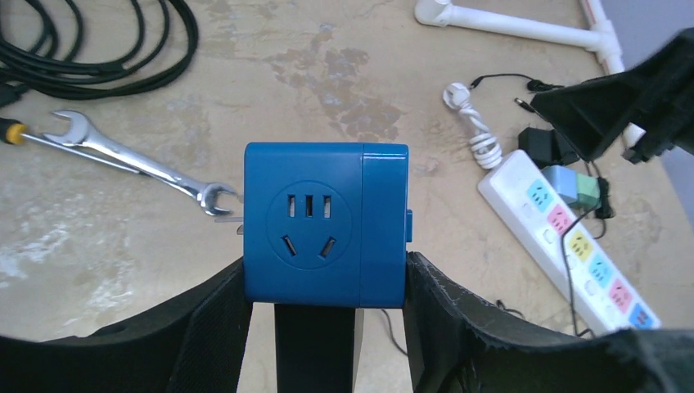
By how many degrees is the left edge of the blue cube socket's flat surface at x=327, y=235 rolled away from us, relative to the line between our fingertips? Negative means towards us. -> 6
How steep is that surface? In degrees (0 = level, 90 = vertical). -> 30°
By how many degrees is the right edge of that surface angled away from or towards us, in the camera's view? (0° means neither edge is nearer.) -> 9° towards us
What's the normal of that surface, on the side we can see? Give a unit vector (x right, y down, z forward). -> (-0.10, 0.02, -0.99)
